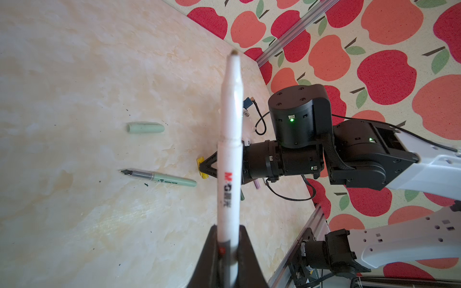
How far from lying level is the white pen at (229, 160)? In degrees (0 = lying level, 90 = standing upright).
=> 32 deg.
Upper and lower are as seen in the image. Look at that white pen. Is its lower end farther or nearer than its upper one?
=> Farther.
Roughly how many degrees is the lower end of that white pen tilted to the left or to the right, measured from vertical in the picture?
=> 2 deg to the left.
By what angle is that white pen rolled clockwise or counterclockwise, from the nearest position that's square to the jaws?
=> 2 deg clockwise.
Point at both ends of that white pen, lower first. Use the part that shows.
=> (225, 287) and (233, 50)
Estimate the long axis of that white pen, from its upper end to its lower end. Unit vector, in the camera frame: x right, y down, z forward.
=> (-0.03, 0.97, 0.25)
